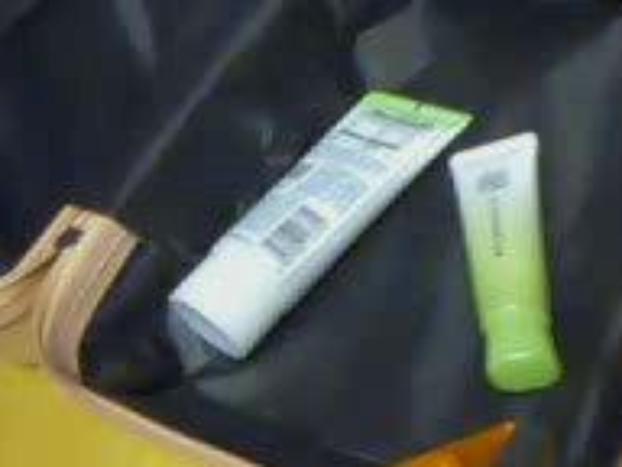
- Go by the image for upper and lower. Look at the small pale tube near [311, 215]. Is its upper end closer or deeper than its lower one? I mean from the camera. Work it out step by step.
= Ends: upper [437, 89]; lower [189, 343]
Axis, lower to upper (right, down, forward): x=0.60, y=-0.69, z=0.41
Result: deeper
